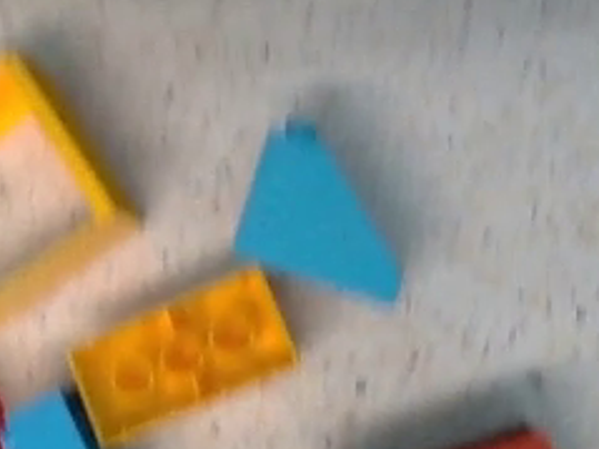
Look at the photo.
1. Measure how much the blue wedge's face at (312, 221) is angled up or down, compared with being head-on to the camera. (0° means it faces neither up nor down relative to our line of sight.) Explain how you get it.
Normal (right, down, forward): [-0.10, -0.09, -0.99]
Result: up by 5°
